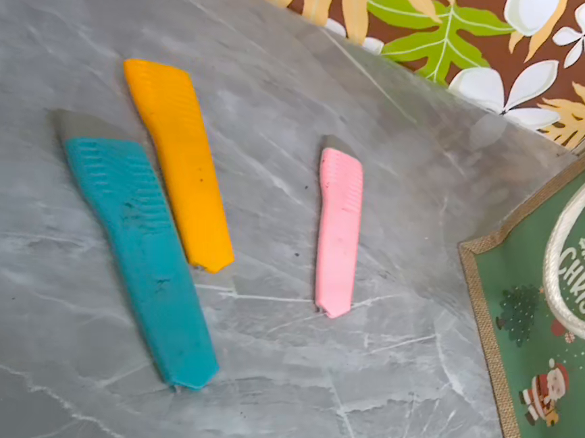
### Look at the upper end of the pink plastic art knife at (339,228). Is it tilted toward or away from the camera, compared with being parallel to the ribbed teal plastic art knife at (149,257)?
Away from the camera.

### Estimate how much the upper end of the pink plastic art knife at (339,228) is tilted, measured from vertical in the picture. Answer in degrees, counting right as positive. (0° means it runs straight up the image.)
4

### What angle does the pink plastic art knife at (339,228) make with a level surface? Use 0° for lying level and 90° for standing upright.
4 deg.

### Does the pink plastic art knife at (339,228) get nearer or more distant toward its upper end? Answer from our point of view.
More distant.

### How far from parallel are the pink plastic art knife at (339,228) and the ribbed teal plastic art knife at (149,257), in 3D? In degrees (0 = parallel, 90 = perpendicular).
27 deg.

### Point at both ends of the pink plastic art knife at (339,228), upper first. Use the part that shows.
(345,138) and (333,317)

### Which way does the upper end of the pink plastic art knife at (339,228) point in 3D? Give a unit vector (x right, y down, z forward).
(0.12, -0.79, 0.60)

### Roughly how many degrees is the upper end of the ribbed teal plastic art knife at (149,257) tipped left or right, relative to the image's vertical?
21 deg left.

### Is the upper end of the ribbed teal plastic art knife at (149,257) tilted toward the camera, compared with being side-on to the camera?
No.

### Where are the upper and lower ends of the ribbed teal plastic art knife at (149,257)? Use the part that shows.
(93,108) and (198,389)

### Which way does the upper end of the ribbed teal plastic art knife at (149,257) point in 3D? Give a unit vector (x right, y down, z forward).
(-0.32, -0.85, 0.42)

